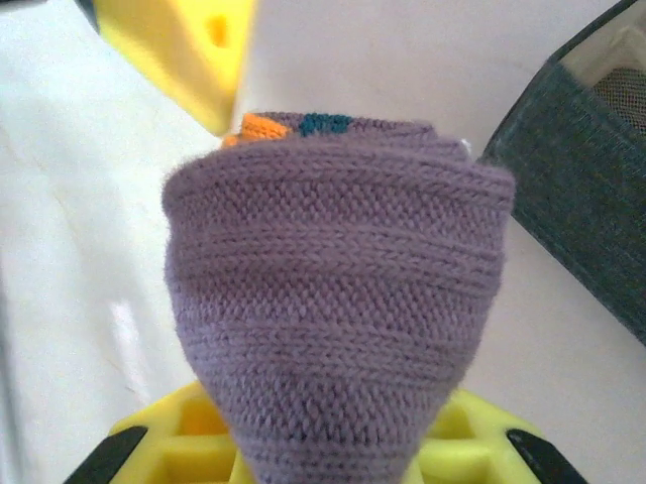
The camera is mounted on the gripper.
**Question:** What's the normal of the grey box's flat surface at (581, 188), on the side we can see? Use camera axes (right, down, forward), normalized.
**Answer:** [-0.81, 0.56, -0.17]

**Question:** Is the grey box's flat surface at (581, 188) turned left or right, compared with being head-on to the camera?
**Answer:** left

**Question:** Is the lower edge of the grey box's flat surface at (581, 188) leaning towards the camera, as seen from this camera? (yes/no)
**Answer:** no

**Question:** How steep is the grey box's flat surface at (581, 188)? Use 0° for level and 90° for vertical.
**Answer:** 89 degrees

